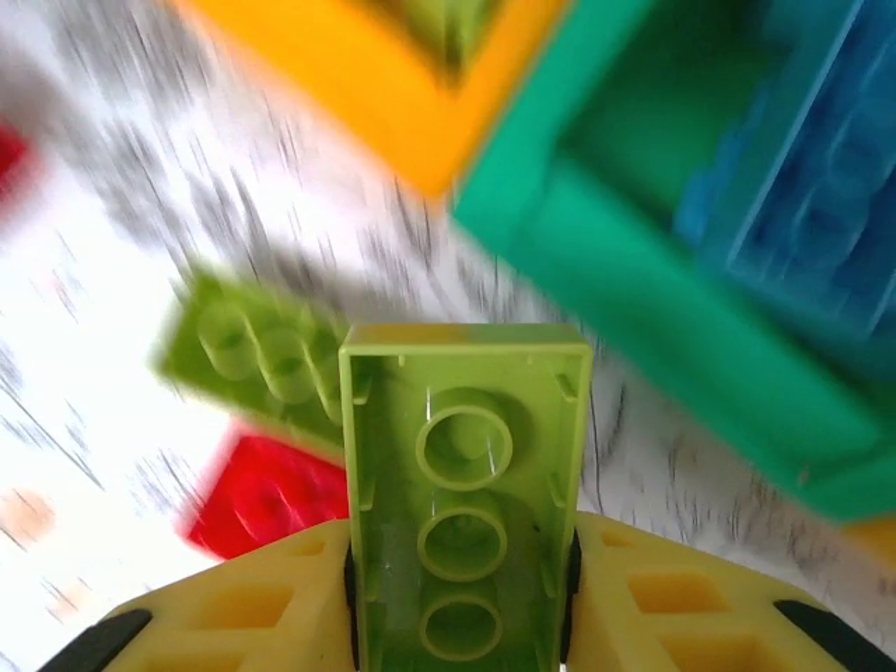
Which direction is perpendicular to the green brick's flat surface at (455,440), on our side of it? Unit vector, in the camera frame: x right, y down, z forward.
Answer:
[0.02, 0.24, -0.97]
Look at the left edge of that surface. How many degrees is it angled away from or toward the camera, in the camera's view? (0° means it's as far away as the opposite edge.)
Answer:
Toward by 2°
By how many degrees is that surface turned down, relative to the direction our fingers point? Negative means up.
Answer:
-11
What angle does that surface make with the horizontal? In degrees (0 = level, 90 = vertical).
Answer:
16°
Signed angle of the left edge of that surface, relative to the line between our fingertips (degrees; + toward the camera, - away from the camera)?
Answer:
2
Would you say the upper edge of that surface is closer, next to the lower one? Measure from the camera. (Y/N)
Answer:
Y
